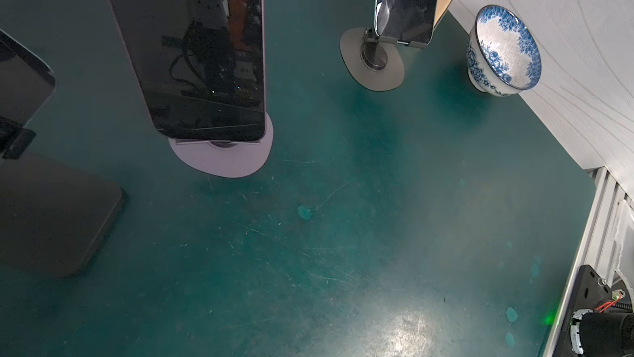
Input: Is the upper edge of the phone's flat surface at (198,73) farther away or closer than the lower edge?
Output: Closer.
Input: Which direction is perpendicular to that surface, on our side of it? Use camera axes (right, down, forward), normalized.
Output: x=0.18, y=0.69, z=-0.70
